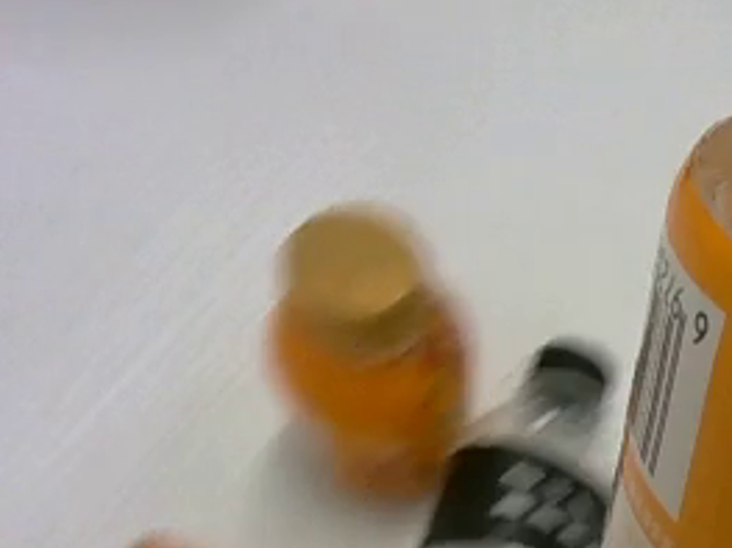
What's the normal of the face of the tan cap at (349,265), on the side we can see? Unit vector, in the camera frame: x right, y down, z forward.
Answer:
(-0.09, -0.48, -0.87)
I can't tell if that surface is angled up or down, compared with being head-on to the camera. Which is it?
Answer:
up
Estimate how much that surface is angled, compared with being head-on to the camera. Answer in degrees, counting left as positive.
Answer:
7
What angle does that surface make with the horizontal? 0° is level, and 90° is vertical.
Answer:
4 degrees
